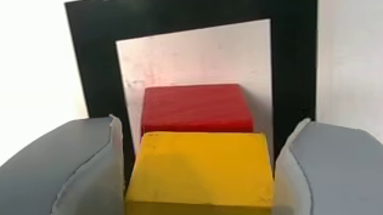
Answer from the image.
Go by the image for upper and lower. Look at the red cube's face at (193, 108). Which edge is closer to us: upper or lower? the lower edge
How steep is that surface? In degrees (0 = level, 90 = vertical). 87°
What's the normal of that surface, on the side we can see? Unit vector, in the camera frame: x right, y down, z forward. x=-0.02, y=-0.95, z=-0.31
